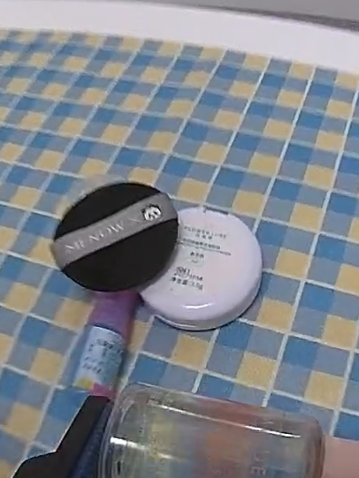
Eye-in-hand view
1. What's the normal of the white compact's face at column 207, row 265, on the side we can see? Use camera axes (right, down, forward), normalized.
x=-0.07, y=-0.52, z=-0.85
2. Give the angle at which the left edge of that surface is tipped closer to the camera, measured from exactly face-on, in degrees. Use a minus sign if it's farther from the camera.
-2
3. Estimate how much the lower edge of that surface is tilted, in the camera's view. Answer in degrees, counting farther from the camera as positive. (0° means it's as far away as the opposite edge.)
-29
